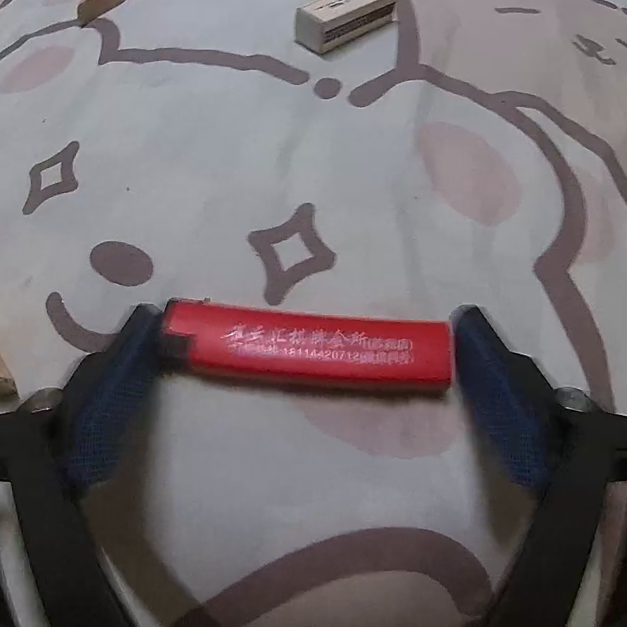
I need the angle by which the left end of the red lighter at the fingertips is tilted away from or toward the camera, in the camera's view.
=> 3° away
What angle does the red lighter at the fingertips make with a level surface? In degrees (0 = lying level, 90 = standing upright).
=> 1°
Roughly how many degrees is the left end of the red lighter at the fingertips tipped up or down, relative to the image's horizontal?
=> 5° up
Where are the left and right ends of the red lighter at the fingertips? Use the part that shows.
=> [161, 332] and [453, 357]
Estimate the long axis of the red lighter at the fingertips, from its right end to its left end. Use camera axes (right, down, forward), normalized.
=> [-1.00, -0.08, 0.03]
